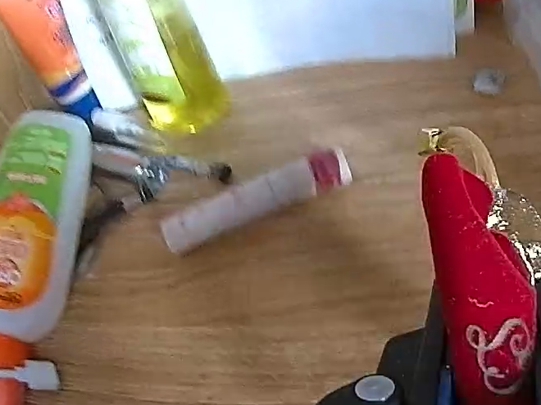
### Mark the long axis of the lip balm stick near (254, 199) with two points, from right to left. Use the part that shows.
(346, 161) and (163, 238)

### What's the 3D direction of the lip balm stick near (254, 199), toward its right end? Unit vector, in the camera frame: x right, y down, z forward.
x=0.92, y=-0.38, z=-0.13

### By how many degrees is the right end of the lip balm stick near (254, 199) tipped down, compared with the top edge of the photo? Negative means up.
-23

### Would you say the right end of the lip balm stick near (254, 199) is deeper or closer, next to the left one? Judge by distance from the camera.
Closer

